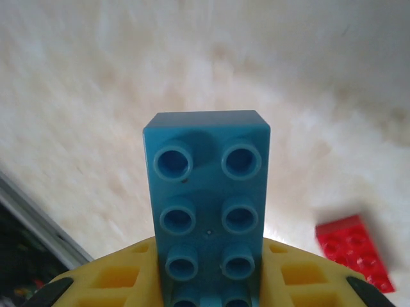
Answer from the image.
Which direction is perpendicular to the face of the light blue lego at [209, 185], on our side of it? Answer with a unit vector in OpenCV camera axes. x=-0.02, y=0.27, z=-0.96
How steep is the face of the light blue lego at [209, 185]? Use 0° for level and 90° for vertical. 22°
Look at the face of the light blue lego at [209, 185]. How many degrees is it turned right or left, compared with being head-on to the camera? 0°
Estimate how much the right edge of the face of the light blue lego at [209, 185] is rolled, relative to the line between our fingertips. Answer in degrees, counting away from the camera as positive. -1
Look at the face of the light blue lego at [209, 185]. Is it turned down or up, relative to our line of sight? down
